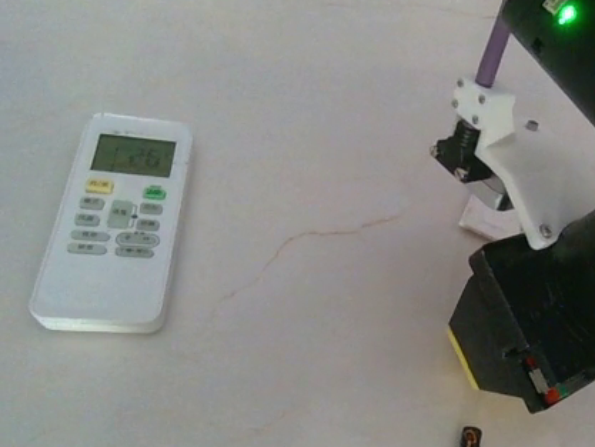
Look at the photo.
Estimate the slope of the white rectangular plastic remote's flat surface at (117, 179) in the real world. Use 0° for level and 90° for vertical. 1°
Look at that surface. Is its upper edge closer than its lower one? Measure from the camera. nope
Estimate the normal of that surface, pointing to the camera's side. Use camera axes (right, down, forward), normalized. [0.06, -0.60, -0.80]
